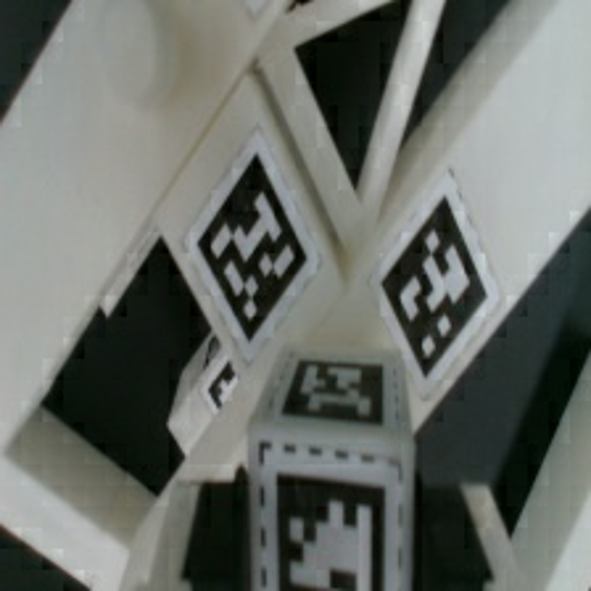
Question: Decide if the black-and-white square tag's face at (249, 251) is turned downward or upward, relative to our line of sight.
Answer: Down.

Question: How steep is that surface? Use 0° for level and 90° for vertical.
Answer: 1°.

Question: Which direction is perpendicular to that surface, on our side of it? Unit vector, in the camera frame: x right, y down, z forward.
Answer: [0.04, 0.28, -0.96]

